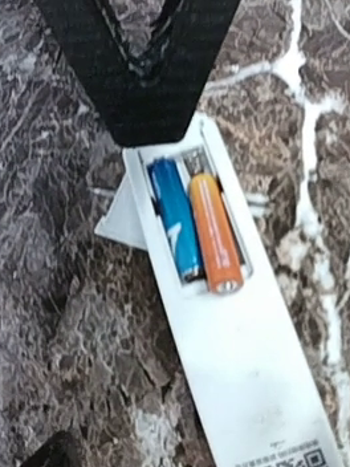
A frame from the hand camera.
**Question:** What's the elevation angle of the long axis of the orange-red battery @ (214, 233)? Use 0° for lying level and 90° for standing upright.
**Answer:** 8 deg

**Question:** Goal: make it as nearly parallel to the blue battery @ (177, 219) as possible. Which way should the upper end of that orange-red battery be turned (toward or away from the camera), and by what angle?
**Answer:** Turn it 4 deg toward the camera

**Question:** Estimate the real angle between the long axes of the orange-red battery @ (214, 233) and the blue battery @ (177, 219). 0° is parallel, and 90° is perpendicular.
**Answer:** 5 deg

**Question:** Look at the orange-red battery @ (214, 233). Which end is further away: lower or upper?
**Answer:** Upper

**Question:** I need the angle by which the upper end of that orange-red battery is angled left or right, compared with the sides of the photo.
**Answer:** 14 deg left

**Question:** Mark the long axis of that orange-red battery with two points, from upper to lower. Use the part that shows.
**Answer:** (200, 173) and (229, 293)

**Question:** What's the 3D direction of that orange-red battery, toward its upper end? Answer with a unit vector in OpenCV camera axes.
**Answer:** [-0.16, -0.85, 0.50]

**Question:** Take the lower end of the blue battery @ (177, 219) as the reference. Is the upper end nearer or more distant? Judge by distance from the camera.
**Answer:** More distant

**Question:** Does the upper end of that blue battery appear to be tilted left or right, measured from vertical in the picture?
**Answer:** Left

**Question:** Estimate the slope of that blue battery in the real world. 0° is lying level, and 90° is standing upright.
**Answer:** 4 deg

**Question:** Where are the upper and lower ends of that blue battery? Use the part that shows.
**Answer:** (160, 158) and (195, 280)

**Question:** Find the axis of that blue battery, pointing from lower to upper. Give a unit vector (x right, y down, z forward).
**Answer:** [-0.24, -0.86, 0.45]

